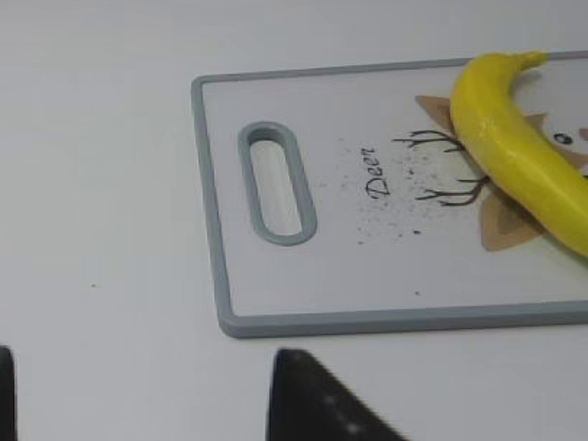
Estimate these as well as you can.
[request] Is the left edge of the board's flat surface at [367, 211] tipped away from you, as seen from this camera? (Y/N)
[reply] N
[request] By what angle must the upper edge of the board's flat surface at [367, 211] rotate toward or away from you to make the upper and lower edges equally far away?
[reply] Turn it toward me by 42°.
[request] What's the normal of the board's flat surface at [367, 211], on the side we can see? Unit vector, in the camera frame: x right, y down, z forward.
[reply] [0.10, -0.65, -0.75]
